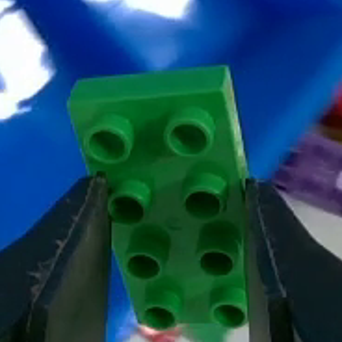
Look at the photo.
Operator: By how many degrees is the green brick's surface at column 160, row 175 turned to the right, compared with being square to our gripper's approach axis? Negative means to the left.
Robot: -4
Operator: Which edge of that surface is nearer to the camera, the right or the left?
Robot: Right.
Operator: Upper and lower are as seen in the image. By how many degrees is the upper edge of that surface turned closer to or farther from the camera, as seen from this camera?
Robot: 32° closer.
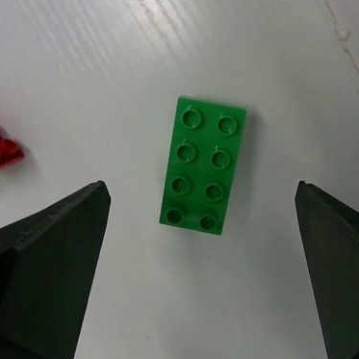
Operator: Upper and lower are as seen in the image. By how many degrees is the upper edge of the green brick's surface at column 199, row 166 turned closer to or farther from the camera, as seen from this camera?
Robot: 17° closer.
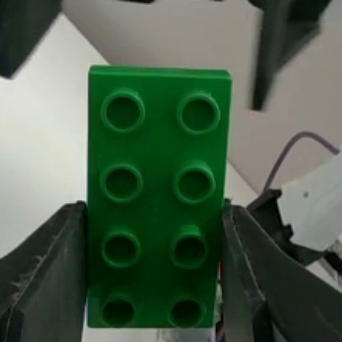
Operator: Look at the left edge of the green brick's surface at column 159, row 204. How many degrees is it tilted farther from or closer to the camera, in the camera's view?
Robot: 2° closer.
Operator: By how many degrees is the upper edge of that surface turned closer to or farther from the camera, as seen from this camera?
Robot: 16° closer.
